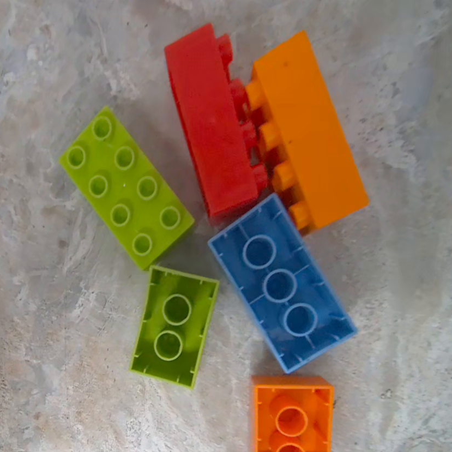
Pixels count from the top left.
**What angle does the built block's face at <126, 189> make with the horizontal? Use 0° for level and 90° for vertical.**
2°

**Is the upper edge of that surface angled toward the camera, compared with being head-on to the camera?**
No

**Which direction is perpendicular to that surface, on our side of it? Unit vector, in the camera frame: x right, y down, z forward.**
[0.06, -0.12, -0.99]

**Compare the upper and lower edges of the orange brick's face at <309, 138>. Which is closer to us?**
The lower edge

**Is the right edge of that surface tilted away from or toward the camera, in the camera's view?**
Away

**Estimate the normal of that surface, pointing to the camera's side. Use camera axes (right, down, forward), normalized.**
[0.08, -0.15, -0.99]

